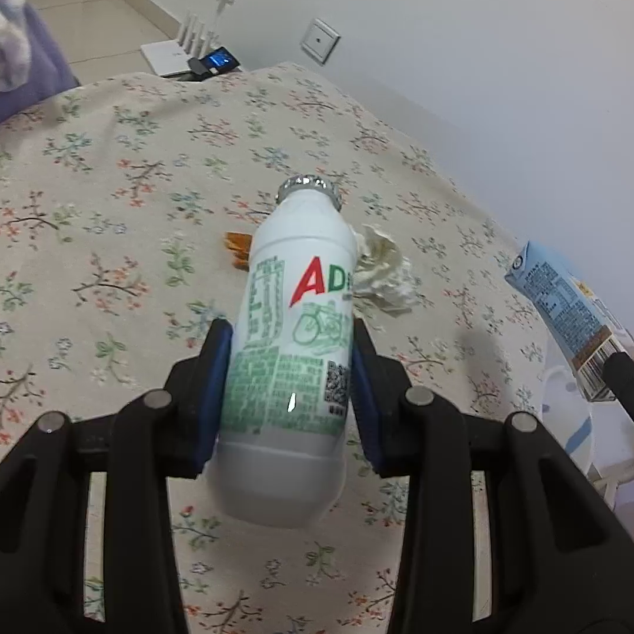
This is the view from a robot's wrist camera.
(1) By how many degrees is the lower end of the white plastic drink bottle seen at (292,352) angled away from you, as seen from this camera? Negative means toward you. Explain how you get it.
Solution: Ends: lower (273,527); upper (308,173)
Axis, upper to lower (right, down, forward): (-0.06, 0.94, -0.35)
Result: -19
